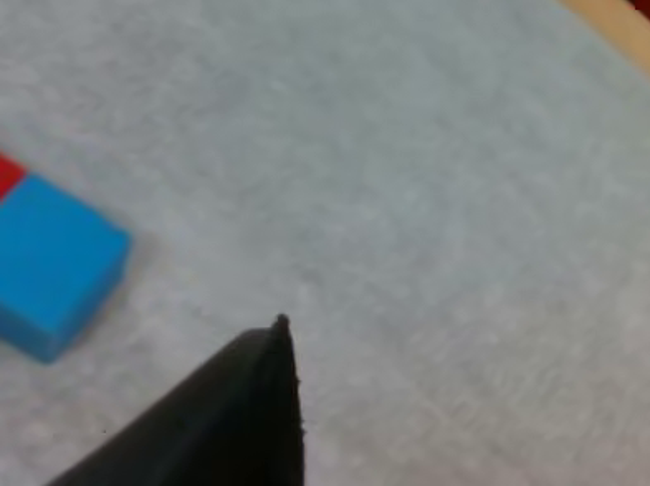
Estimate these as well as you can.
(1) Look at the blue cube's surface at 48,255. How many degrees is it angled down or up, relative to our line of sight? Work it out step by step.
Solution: Normal (right, down, forward): x=0.24, y=-0.34, z=-0.91
Result: 19° up
